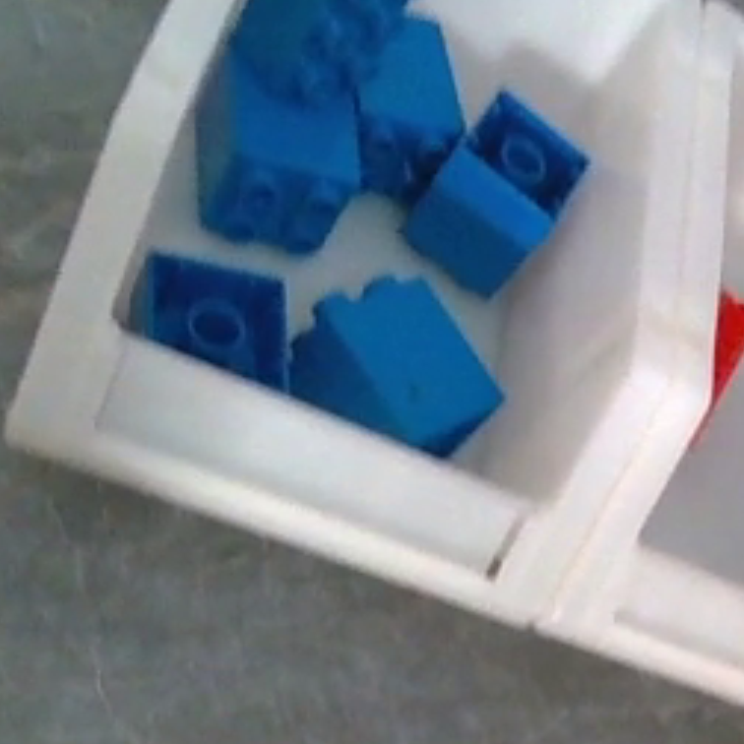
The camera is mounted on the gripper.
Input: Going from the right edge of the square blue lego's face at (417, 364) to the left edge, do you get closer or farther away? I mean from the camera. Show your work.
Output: Normal (right, down, forward): [0.37, -0.49, -0.79]
Result: closer
